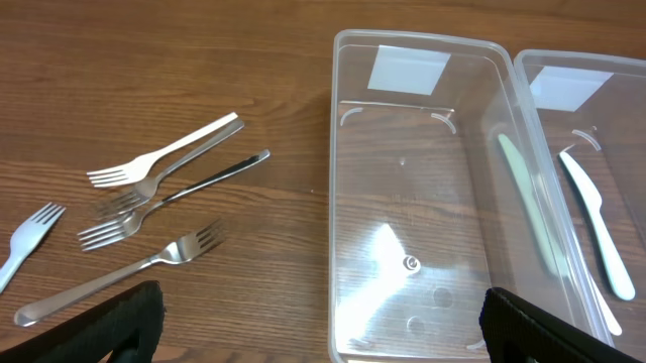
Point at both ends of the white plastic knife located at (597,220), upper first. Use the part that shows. (570,149) and (628,300)
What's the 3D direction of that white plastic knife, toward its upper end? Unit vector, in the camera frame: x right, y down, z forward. (0.05, -0.88, 0.48)
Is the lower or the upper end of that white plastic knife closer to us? Lower.
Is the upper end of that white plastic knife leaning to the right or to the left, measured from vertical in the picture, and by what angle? 21° left.
